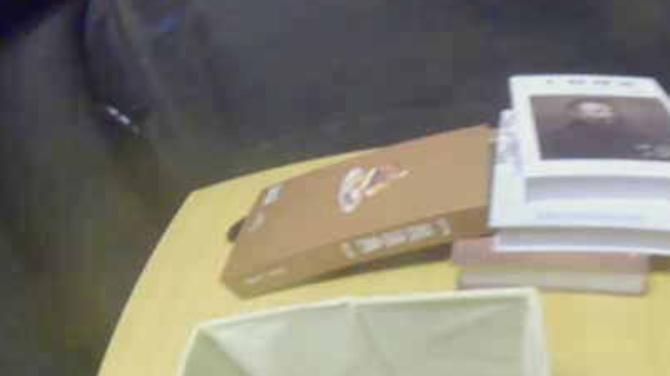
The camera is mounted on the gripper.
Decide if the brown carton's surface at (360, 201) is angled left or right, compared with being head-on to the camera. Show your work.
Normal (right, down, forward): x=-0.46, y=-0.76, z=-0.45
Result: Left
